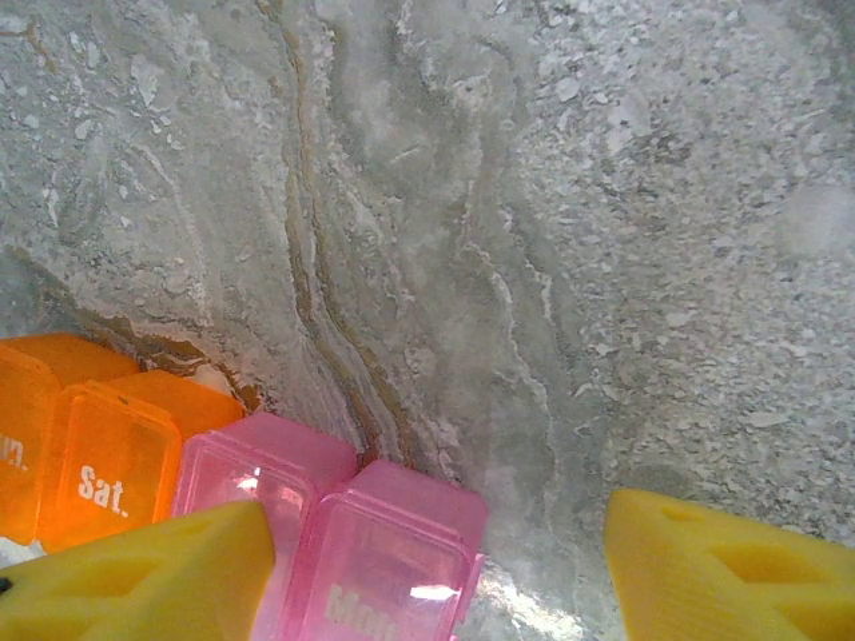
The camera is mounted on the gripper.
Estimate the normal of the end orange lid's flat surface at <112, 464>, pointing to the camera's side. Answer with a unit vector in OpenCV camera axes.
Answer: [-0.27, 0.06, -0.96]
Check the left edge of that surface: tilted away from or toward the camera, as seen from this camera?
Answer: away
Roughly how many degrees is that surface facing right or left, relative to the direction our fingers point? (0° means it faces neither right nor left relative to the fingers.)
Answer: 16° left
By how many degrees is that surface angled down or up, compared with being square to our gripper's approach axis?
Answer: 22° up
